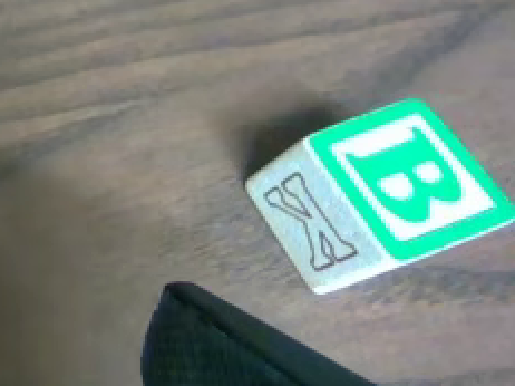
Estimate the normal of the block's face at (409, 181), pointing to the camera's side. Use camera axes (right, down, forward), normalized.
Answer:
(0.39, -0.30, -0.87)
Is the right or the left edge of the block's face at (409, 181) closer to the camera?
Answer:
left
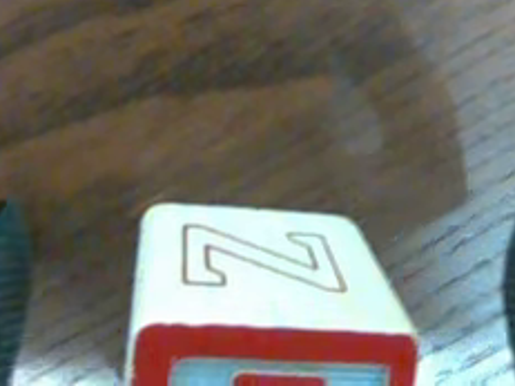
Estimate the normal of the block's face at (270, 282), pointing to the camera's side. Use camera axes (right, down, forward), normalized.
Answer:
(0.12, -0.93, -0.35)
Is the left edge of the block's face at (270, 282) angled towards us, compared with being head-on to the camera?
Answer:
yes
